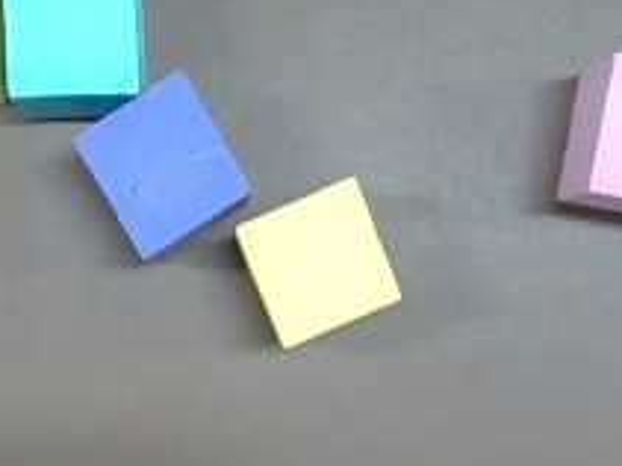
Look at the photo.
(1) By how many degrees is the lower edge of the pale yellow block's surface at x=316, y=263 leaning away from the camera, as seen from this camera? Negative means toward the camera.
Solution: 4
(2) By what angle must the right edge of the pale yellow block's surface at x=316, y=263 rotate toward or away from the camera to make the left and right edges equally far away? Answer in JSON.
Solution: {"turn": "toward", "degrees": 4}
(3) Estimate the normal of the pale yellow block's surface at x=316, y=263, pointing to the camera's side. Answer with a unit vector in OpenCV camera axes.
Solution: x=0.06, y=0.04, z=-1.00
